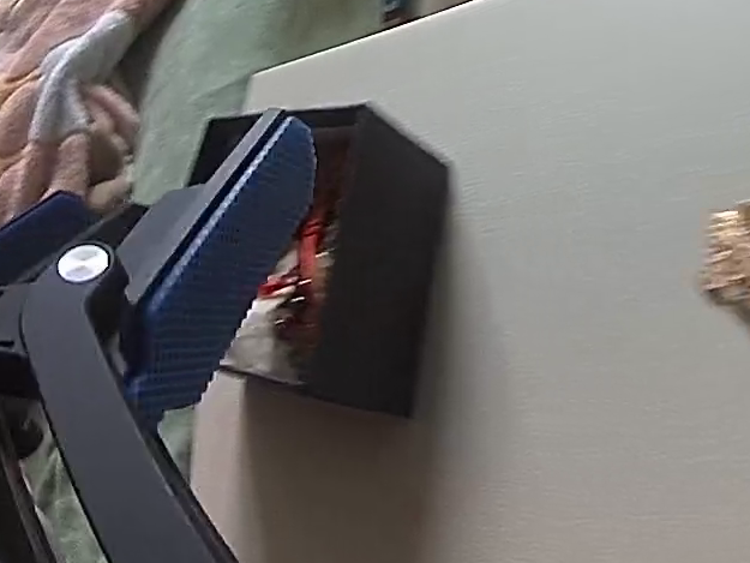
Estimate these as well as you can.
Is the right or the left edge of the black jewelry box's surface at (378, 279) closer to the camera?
left
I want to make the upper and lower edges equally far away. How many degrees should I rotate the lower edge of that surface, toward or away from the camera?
turn it toward the camera by 4°
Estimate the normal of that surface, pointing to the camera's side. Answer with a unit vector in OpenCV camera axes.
[0.76, 0.04, -0.65]
